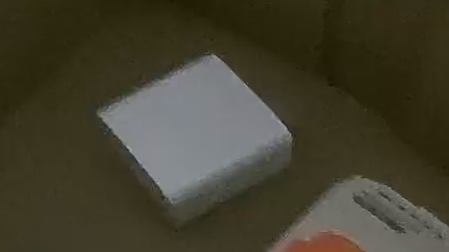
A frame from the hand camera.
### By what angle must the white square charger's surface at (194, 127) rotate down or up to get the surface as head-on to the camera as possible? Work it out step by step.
Normal (right, down, forward): [-0.01, -0.55, -0.84]
Result: turn it 33 deg down

